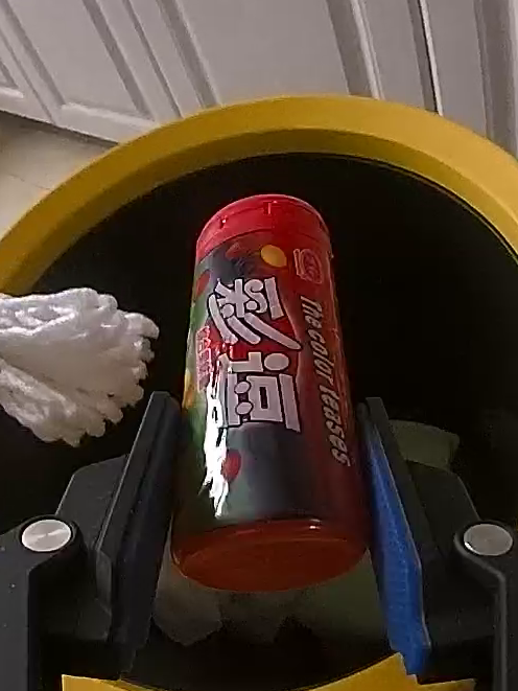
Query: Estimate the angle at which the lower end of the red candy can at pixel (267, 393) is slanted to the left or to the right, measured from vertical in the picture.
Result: 0 degrees
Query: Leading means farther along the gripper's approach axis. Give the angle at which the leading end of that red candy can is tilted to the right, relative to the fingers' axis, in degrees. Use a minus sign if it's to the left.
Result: 0
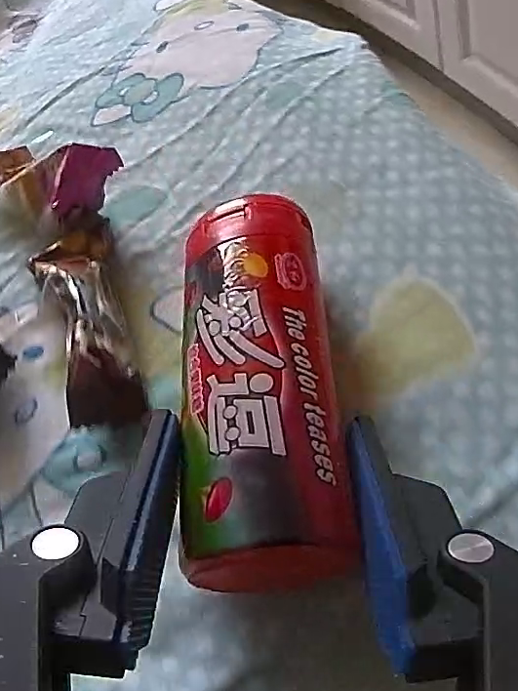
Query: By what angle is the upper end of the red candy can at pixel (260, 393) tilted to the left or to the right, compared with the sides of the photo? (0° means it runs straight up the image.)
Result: to the left by 4 degrees
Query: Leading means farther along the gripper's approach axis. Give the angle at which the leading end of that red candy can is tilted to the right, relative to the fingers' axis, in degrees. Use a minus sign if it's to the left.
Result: -4
